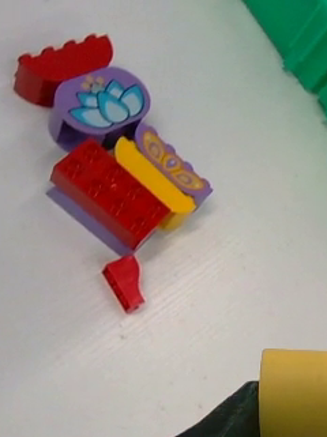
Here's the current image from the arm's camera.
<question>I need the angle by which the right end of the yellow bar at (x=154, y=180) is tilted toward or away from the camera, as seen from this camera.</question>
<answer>7° toward</answer>
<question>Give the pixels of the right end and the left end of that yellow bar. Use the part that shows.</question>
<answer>(x=190, y=214) and (x=115, y=143)</answer>
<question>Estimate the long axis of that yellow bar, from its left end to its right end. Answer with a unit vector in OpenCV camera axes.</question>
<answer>[0.72, 0.69, -0.07]</answer>
